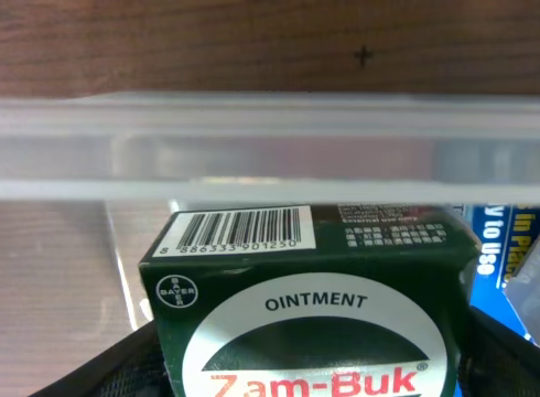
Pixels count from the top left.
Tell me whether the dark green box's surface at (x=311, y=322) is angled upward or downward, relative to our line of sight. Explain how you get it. Normal (right, down, forward): [-0.05, 0.29, -0.96]
Result: down
